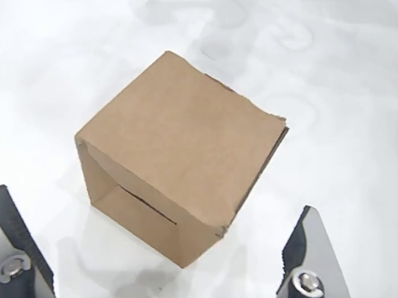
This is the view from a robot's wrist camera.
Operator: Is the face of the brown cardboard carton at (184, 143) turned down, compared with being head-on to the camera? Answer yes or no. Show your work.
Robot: Normal (right, down, forward): x=0.24, y=-0.53, z=-0.81
Result: no
